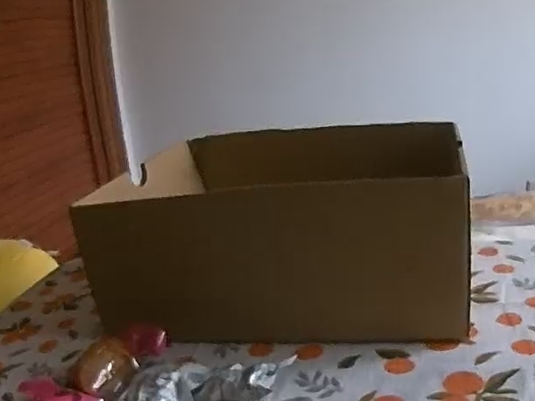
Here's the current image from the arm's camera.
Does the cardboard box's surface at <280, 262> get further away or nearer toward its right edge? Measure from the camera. nearer
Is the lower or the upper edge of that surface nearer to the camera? upper
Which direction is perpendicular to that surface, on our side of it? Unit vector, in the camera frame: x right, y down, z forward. (-0.27, 0.34, -0.90)
